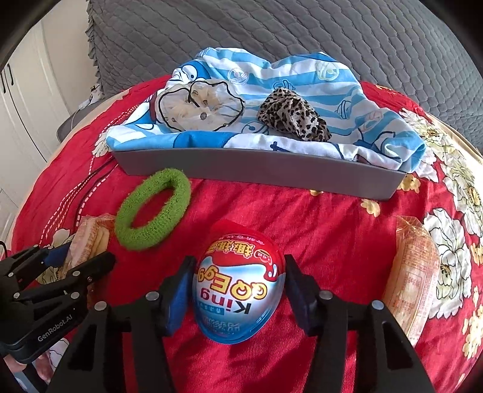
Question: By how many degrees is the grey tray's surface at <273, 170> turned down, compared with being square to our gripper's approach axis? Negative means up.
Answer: 42

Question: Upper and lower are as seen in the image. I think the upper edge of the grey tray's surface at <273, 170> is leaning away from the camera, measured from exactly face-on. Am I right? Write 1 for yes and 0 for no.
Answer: 0

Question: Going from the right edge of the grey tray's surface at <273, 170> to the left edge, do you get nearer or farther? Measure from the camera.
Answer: Farther

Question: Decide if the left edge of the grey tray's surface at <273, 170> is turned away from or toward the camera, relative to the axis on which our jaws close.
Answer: Away

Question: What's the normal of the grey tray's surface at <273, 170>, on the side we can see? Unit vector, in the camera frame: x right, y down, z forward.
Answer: [-0.22, 0.77, -0.60]

